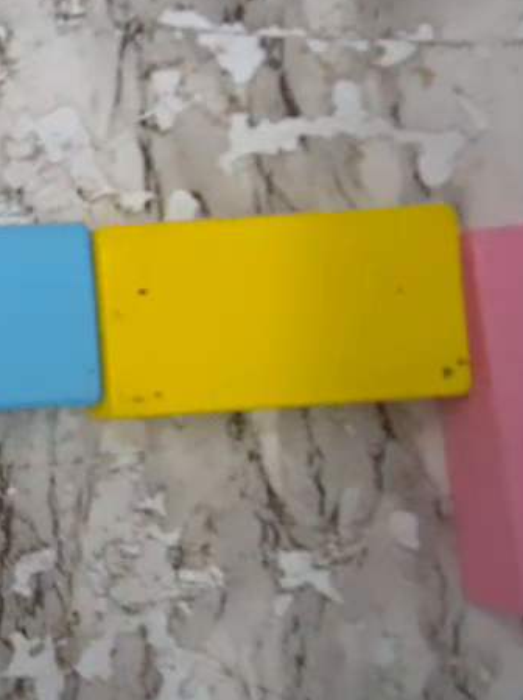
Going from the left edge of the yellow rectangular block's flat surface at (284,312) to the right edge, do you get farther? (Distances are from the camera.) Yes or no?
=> yes
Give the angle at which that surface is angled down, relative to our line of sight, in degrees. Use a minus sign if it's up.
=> -4
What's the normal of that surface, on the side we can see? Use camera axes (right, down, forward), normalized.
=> x=0.46, y=-0.04, z=-0.89
